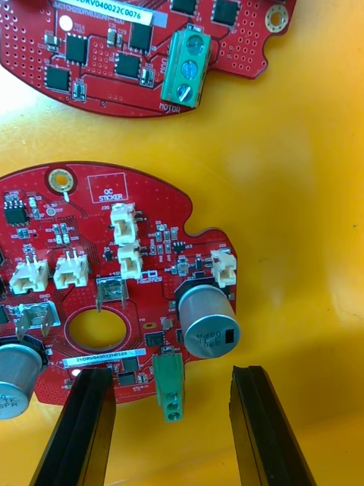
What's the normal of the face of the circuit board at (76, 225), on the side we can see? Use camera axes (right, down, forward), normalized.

x=0.15, y=0.47, z=-0.87

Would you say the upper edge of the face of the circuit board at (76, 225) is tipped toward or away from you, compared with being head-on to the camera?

Toward

